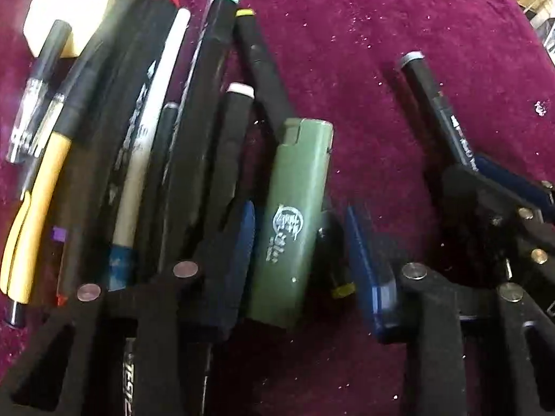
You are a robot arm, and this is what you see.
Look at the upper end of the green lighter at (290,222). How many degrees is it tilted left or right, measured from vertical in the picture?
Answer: right by 11°
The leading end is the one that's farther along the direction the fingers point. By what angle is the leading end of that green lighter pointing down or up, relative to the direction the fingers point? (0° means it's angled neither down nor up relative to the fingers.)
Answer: up by 55°
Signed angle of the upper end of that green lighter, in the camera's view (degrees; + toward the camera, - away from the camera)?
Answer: -2
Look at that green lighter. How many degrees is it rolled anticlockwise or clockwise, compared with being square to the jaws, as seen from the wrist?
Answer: clockwise by 13°
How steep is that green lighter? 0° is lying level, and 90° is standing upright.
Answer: 11°
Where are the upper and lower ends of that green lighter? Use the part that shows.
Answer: (310,118) and (270,325)
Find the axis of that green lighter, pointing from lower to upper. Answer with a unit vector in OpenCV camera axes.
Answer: [0.20, -0.98, 0.07]
